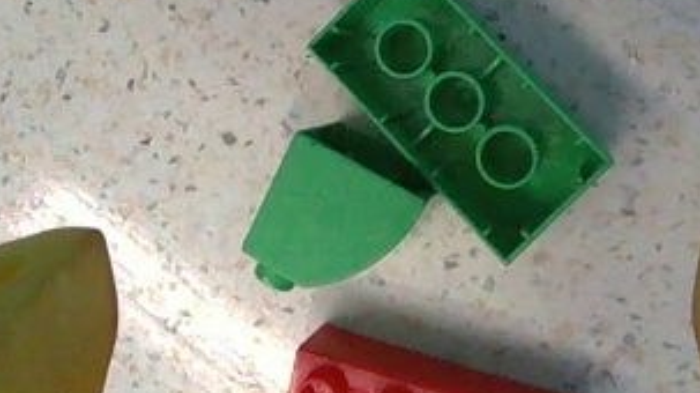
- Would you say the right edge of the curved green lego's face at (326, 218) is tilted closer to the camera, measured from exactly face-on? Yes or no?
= yes
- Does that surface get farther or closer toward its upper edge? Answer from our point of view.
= closer
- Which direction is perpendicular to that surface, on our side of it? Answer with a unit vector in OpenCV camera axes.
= x=-0.26, y=0.15, z=-0.95
